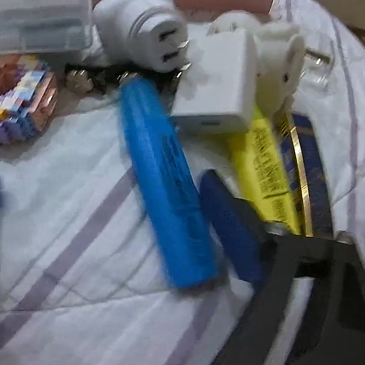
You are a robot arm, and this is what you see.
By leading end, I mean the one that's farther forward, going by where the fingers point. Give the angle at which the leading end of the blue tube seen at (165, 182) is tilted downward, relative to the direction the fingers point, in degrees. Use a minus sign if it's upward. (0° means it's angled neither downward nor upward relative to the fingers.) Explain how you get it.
Ends: upper (128, 79); lower (196, 285)
Axis, lower to upper (right, down, forward): [-0.34, -0.89, 0.31]
Fingers: [-0.30, -0.54, 0.79]
Result: -33
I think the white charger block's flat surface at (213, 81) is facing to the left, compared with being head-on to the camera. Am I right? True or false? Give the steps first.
Normal (right, down, forward): [-0.40, -0.27, -0.87]
Result: true
